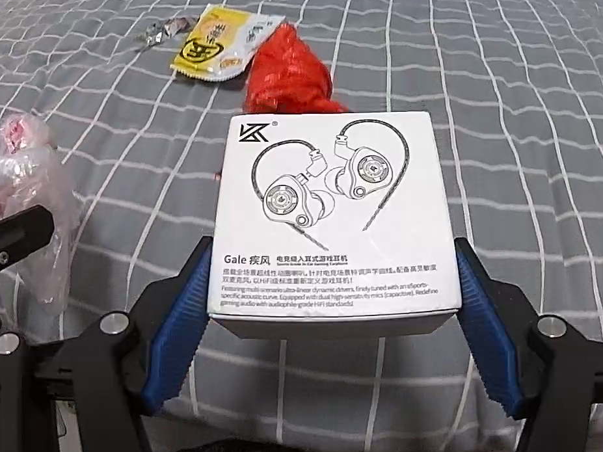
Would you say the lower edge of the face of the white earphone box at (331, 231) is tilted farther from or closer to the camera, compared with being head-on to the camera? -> Closer to the camera.
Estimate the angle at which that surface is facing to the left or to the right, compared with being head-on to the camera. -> To the left by 1 degree.
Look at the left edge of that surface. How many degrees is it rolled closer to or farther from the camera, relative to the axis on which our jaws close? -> 0 degrees.
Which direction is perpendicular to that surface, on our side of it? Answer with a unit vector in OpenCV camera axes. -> [-0.08, -0.41, -0.91]
